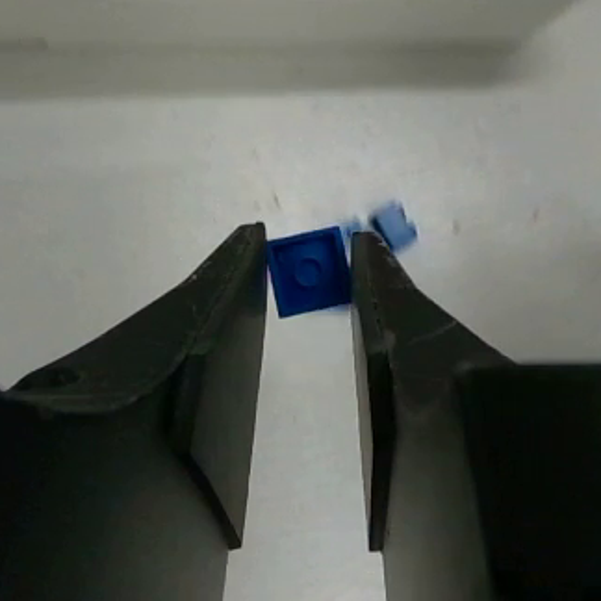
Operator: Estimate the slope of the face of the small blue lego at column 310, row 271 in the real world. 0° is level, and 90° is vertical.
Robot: 17 degrees.
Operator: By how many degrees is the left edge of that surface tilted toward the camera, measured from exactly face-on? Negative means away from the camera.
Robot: -5
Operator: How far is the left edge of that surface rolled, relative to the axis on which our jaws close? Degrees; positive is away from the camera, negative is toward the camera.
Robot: 2
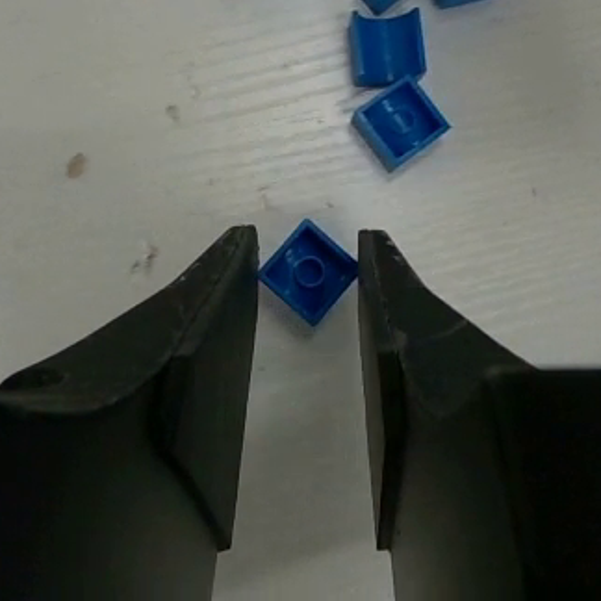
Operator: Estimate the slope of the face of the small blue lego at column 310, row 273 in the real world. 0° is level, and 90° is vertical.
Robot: 3 degrees.
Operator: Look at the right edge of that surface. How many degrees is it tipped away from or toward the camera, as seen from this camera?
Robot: 6 degrees away.
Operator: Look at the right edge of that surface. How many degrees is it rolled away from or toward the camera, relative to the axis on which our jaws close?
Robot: 9 degrees away.
